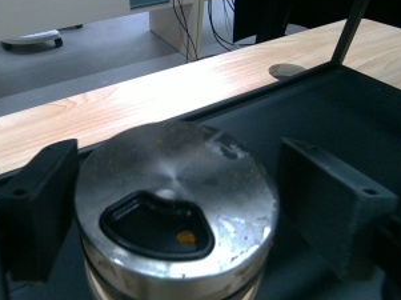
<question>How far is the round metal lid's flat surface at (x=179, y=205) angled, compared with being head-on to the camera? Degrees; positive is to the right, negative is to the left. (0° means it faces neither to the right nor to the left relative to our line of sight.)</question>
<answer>5</answer>
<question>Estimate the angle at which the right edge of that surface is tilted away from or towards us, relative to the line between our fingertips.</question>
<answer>1° towards</answer>
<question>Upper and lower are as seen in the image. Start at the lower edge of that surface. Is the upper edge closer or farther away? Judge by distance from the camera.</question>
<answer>Farther away</answer>
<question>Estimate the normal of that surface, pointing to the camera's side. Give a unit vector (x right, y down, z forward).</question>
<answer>[0.11, -0.73, -0.67]</answer>
